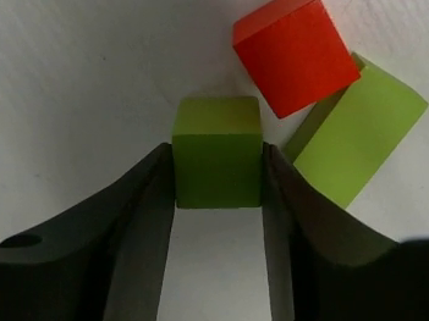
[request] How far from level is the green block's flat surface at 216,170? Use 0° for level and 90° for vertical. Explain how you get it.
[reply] Normal (right, down, forward): x=-0.01, y=0.44, z=-0.90
Up: x=-0.03, y=0.49, z=-0.87
Result: 4°
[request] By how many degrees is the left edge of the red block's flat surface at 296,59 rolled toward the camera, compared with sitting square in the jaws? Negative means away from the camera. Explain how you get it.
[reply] Normal (right, down, forward): x=-0.04, y=0.47, z=-0.88
Line between the fingertips: x=1.00, y=0.01, z=-0.05
Result: 1
